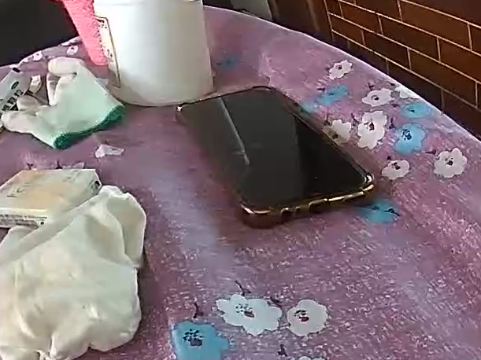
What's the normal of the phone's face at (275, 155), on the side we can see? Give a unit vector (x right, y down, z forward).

(-0.13, -0.85, -0.51)

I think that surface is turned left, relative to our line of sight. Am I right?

yes

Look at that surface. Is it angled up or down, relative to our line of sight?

up

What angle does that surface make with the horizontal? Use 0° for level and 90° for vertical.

2 degrees

